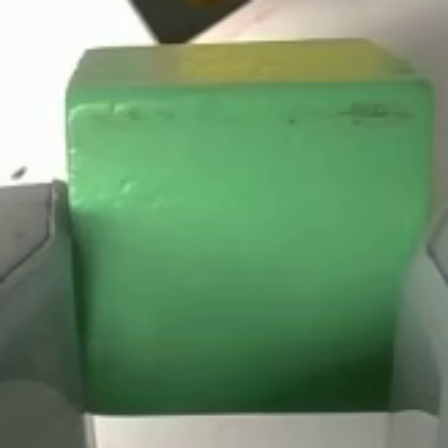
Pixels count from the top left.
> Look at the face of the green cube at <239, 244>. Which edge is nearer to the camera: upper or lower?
the upper edge
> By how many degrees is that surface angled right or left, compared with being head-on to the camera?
left by 2 degrees
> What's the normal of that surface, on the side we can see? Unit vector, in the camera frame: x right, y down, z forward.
x=-0.04, y=0.20, z=-0.98
